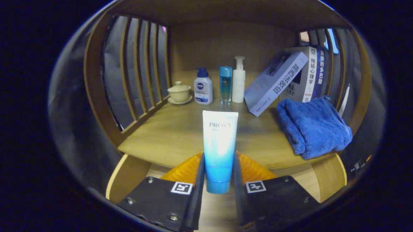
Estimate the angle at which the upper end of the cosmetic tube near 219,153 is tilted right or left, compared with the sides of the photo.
4 deg right.
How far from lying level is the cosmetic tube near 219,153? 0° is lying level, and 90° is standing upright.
54 deg.
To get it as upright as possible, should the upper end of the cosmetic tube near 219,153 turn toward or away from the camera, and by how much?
Turn it 35 deg toward the camera.
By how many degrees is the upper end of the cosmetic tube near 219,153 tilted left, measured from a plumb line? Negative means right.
-4
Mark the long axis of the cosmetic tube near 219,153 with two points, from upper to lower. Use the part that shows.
221,111 and 216,194
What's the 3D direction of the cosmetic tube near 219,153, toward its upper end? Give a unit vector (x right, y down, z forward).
[0.06, -1.00, 0.07]
